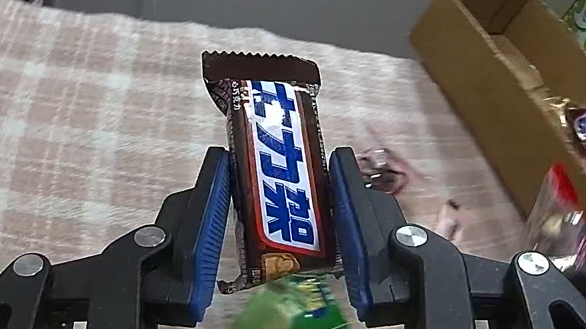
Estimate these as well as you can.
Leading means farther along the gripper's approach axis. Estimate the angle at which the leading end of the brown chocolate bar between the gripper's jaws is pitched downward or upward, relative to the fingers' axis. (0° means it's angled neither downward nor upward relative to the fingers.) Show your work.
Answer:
Ends: upper (272, 47); lower (284, 289)
Axis, lower to upper (right, down, forward): (-0.06, -0.93, 0.36)
Fingers: (-0.04, -0.51, 0.86)
Result: upward by 38 degrees
